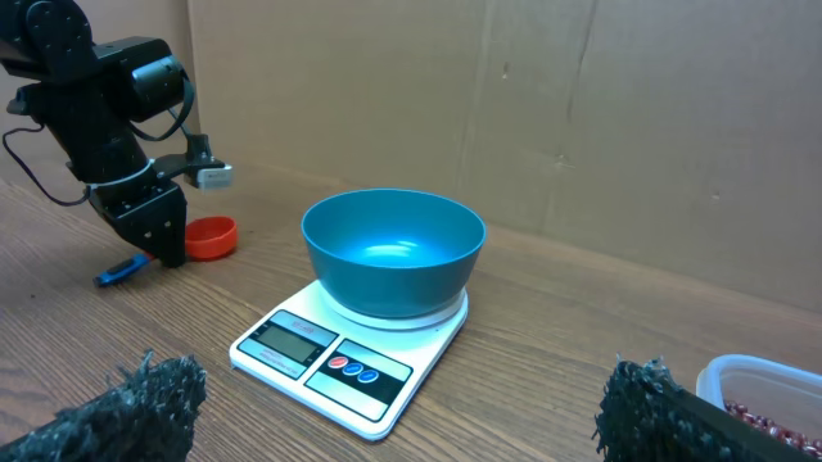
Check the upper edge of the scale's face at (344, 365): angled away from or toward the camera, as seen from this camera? away
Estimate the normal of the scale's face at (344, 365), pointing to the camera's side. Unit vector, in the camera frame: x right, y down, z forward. [0.02, -0.86, -0.52]
